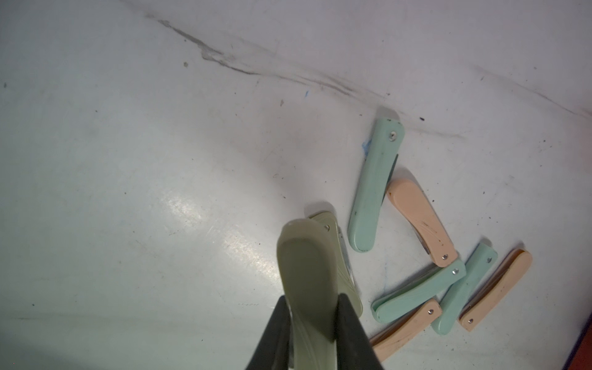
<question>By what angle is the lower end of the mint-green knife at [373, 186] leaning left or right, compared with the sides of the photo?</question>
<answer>16 degrees left</answer>
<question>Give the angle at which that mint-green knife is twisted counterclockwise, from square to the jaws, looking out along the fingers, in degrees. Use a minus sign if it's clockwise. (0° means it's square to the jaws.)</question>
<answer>-14</answer>
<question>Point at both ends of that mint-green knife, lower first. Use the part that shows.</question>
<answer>[354, 250] and [393, 119]</answer>
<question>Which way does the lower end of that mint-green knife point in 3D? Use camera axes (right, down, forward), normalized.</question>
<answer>x=-0.23, y=0.95, z=0.20</answer>
